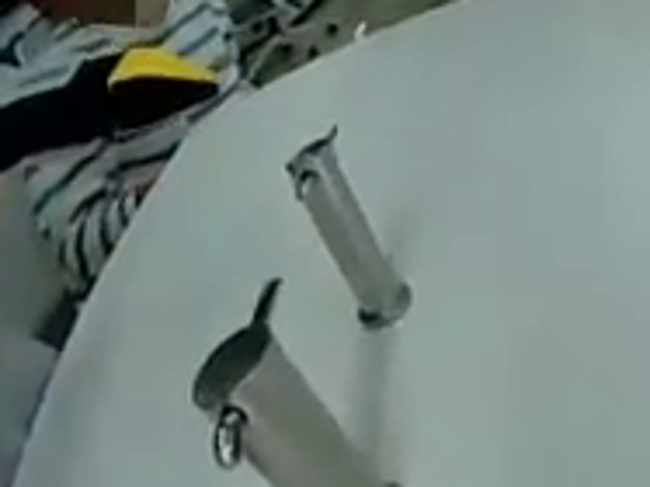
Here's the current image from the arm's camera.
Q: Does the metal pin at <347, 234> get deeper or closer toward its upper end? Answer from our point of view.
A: closer
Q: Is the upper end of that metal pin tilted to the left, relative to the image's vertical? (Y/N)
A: Y
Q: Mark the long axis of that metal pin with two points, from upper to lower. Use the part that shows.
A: <303, 148> and <395, 320>
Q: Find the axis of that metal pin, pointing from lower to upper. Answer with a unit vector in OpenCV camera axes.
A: [-0.48, -0.74, -0.48]
